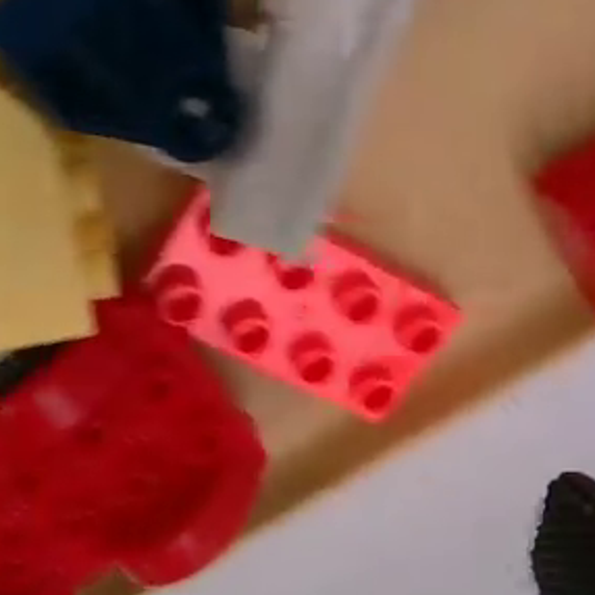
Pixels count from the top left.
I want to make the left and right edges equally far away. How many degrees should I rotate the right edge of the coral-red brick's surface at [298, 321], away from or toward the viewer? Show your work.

Normal (right, down, forward): x=0.28, y=0.41, z=-0.87
Result: Turn it 18° toward the viewer

